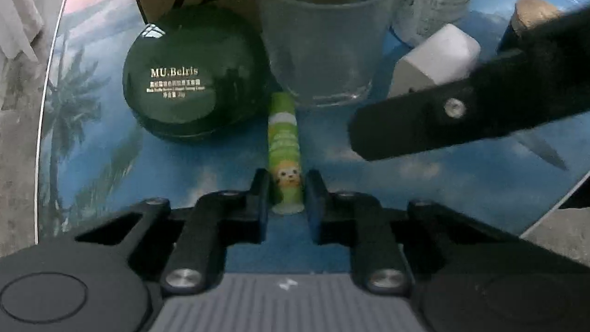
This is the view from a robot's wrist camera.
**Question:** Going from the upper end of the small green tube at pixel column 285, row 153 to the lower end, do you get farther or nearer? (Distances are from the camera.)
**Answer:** nearer

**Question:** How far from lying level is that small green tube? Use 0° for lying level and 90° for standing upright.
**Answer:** 1°

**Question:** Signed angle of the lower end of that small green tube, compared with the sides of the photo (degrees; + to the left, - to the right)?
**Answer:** -4

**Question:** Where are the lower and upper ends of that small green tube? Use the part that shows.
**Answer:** column 289, row 214 and column 280, row 91

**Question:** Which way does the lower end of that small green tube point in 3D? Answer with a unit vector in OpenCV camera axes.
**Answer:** (0.08, 0.88, -0.46)

